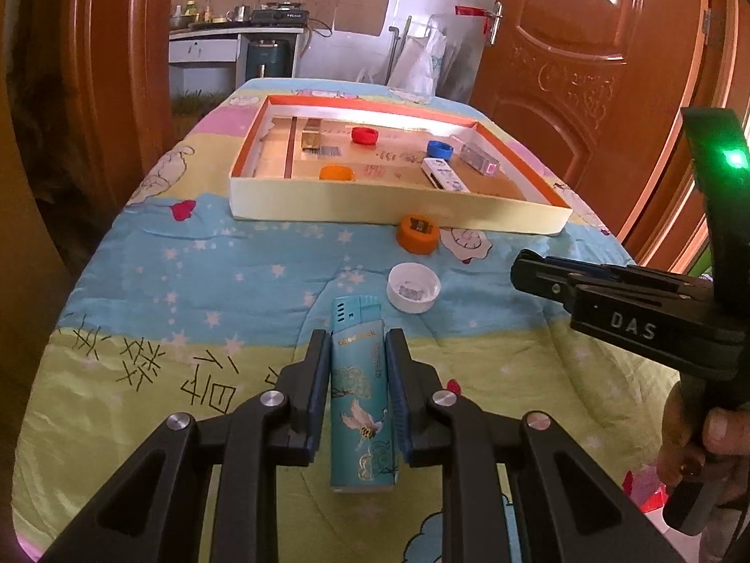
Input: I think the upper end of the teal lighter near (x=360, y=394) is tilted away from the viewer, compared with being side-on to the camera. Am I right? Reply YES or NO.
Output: YES
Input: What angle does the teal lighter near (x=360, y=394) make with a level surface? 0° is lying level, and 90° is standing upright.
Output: 6 deg.
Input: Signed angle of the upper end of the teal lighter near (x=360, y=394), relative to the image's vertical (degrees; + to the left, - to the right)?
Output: 2
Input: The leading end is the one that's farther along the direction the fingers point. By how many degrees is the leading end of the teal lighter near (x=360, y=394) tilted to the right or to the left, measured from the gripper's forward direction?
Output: 1 deg left.
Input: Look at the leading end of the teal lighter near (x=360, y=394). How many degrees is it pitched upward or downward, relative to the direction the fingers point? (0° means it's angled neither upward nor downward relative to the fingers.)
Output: 34 deg up.
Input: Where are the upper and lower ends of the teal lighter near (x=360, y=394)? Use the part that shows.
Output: (x=358, y=296) and (x=363, y=491)
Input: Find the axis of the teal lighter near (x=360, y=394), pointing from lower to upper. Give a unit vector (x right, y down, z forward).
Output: x=-0.05, y=-0.81, z=0.59
